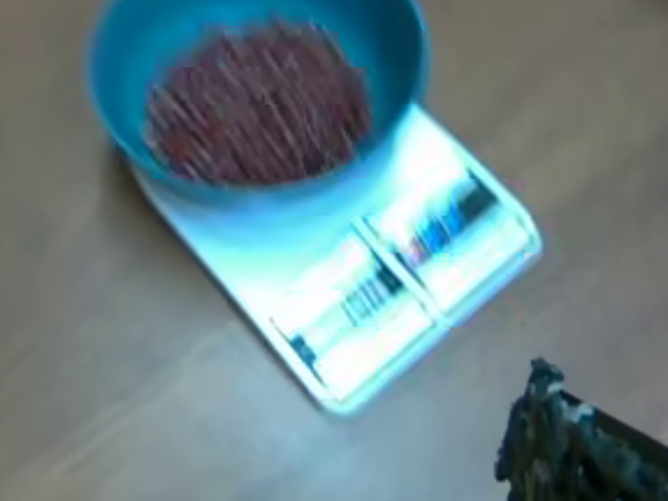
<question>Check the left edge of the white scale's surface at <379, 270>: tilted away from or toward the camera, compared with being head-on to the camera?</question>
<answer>toward</answer>
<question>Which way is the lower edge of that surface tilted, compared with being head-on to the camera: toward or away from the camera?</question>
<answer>toward</answer>
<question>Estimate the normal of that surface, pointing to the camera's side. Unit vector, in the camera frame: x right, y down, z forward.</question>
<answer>x=0.13, y=-0.30, z=-0.94</answer>
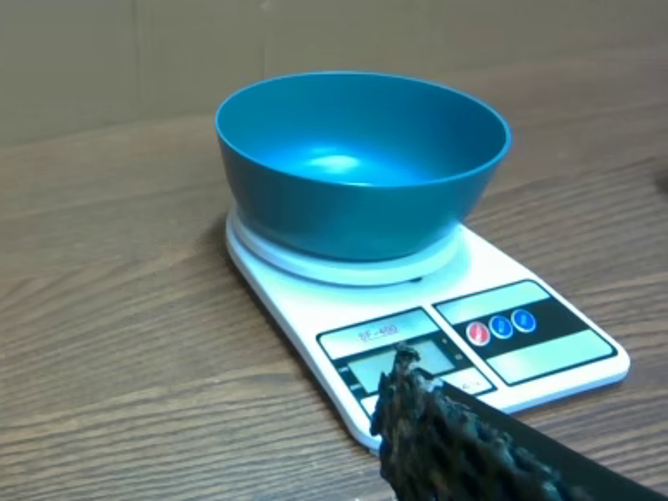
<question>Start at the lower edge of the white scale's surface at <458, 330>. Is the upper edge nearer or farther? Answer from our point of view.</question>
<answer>farther</answer>
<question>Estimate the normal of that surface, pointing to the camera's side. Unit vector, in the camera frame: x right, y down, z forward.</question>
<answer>x=0.17, y=-0.74, z=-0.66</answer>
